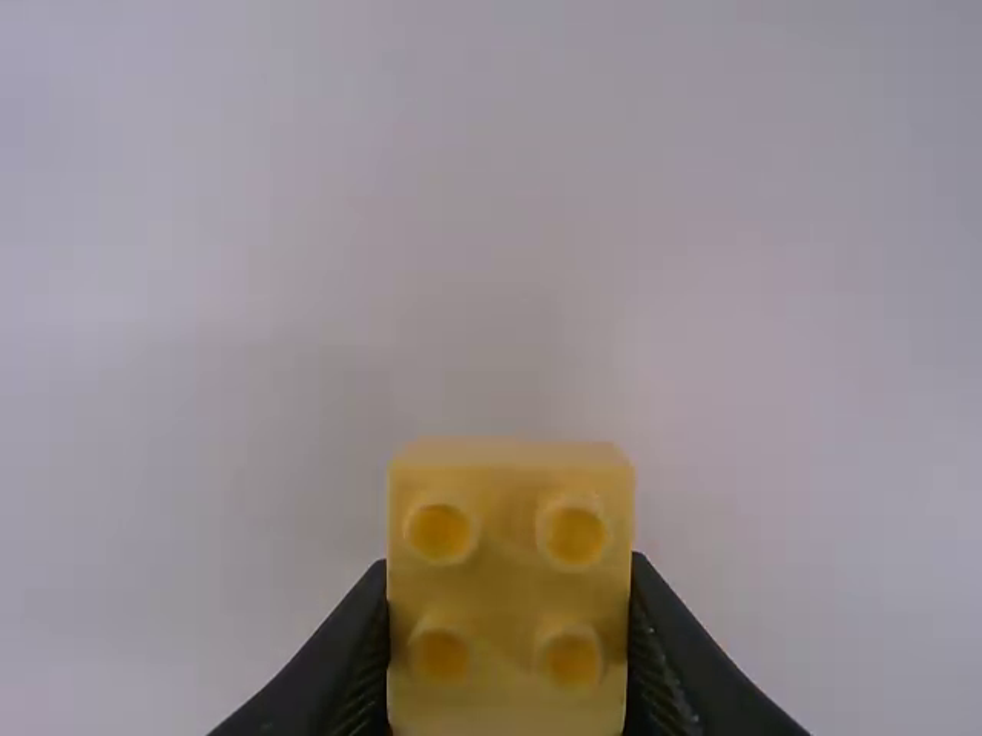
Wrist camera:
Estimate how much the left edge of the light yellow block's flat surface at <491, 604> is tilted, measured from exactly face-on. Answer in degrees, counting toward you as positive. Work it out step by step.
Normal (right, down, forward): (-0.08, -0.02, -1.00)
Result: -4
